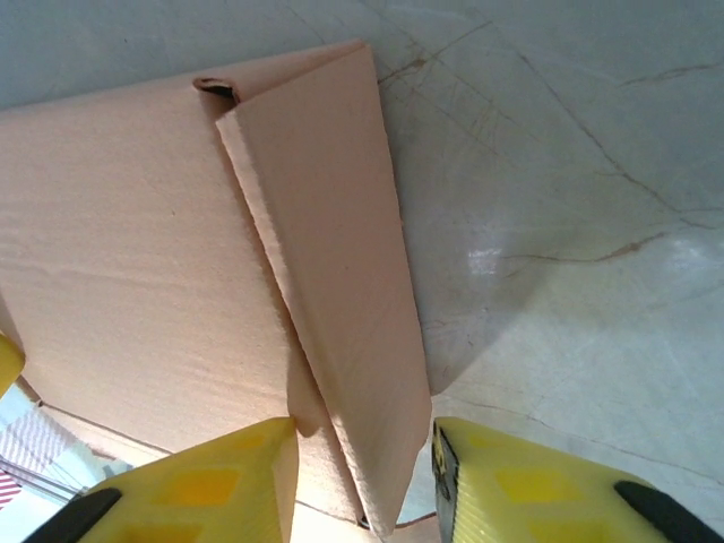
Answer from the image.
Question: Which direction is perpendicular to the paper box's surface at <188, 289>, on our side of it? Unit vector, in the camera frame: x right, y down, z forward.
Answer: [-0.46, 0.50, -0.73]

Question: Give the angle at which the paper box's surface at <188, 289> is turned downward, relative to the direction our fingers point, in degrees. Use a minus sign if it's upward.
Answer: 8

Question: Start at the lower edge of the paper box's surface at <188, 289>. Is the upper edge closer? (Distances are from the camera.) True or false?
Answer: True.

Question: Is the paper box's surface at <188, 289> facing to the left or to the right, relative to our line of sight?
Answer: To the left.

